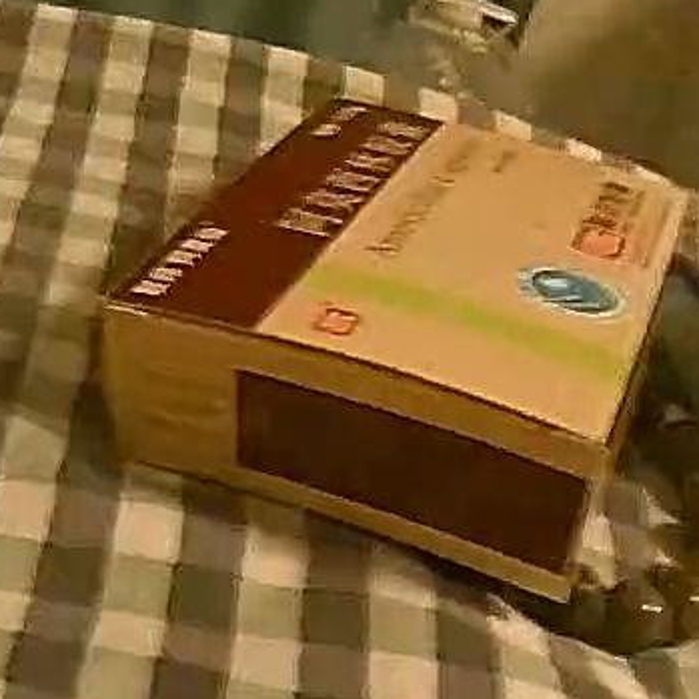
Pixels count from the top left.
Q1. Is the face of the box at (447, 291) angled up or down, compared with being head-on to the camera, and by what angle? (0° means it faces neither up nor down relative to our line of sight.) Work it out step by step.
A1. Normal (right, down, forward): (0.10, -0.84, -0.54)
Result: Up by 61 degrees

